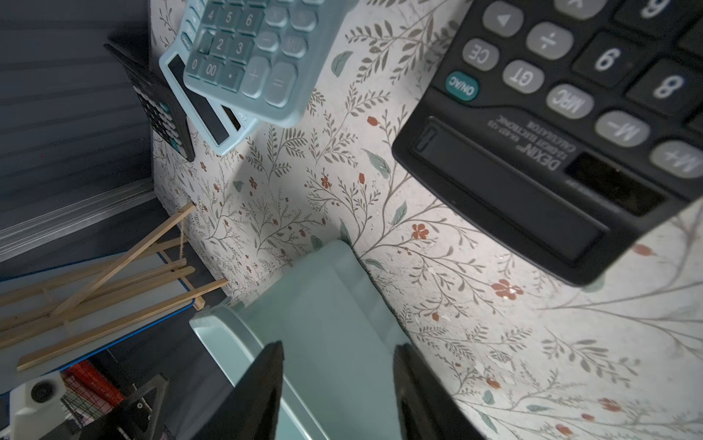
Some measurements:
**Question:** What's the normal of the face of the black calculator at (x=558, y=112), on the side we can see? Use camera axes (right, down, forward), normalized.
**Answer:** (-0.53, 0.35, -0.77)

